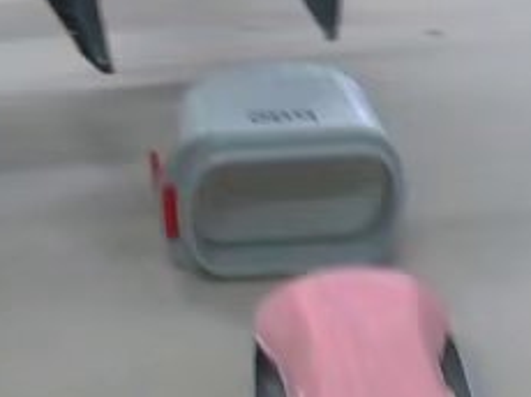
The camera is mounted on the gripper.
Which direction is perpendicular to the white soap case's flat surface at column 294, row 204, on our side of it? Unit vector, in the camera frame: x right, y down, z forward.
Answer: (0.14, 0.26, -0.95)
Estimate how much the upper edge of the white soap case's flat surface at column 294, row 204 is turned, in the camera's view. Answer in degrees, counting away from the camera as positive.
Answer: -16
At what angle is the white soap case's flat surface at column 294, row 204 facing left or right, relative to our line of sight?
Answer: Right by 10 degrees
